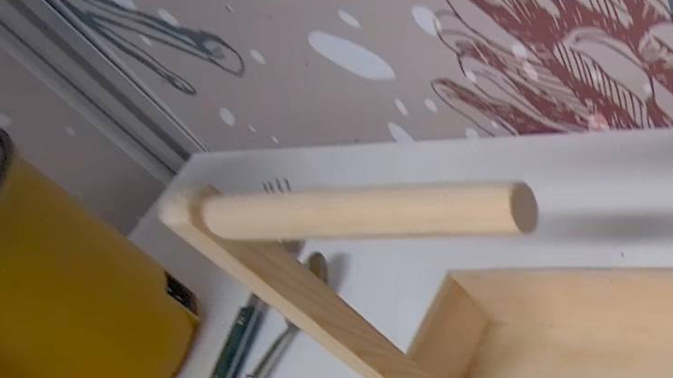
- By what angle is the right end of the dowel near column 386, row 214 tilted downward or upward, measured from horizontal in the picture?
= 2° upward
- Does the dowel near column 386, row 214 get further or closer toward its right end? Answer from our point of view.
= closer
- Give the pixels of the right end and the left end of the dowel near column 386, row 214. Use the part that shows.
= column 537, row 208 and column 201, row 221
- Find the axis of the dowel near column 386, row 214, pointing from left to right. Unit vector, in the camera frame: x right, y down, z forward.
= x=0.66, y=-0.11, z=-0.75
